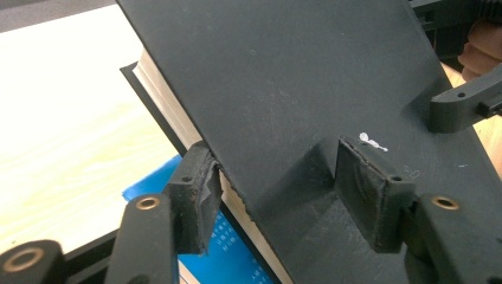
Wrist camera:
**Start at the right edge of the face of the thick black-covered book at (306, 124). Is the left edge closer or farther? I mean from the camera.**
closer

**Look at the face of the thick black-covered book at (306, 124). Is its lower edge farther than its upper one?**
nope

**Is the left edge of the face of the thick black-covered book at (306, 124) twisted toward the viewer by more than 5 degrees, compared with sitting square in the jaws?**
yep

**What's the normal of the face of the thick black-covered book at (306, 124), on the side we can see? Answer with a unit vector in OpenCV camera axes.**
[0.33, -0.12, -0.94]

